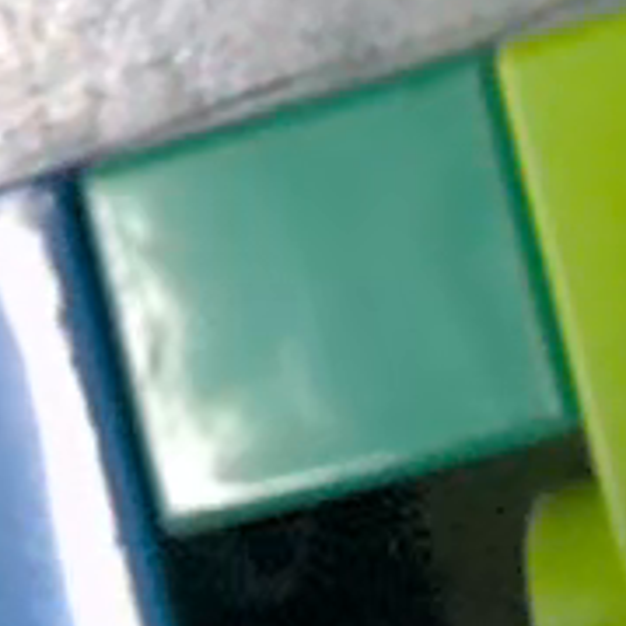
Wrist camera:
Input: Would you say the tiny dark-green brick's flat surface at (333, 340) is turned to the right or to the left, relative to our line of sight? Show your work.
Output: Normal (right, down, forward): (-0.36, 0.26, -0.89)
Result: To the left
